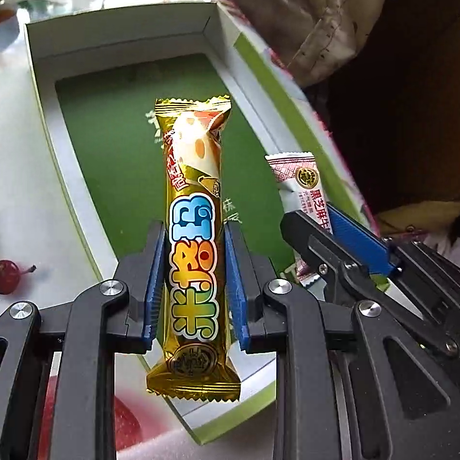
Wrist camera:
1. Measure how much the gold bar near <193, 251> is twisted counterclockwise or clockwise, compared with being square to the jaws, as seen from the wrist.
2° counterclockwise
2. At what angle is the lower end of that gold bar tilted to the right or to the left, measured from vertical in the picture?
2° to the right
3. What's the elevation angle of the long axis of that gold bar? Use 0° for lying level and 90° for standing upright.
0°
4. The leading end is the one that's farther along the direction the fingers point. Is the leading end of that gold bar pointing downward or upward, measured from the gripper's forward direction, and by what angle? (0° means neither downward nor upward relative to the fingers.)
48° upward
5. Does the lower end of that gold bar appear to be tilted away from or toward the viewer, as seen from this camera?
Toward the viewer
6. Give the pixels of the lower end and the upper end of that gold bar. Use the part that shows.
<198, 403> and <189, 95>
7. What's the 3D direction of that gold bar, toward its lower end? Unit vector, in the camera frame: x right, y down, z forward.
[0.07, 0.98, -0.21]
